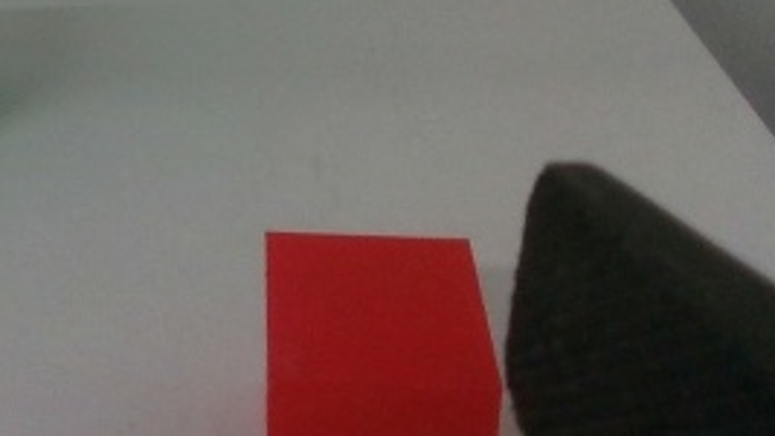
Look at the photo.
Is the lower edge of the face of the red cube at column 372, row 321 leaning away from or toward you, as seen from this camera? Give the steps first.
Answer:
Normal (right, down, forward): x=0.09, y=-0.78, z=-0.61
Result: toward
